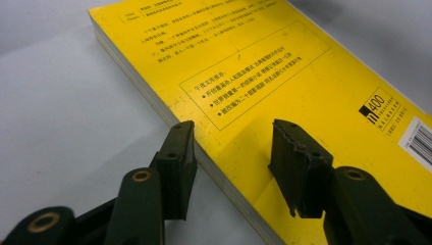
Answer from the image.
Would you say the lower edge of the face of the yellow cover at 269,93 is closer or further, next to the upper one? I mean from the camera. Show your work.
Normal (right, down, forward): [0.22, -0.45, -0.87]
Result: closer
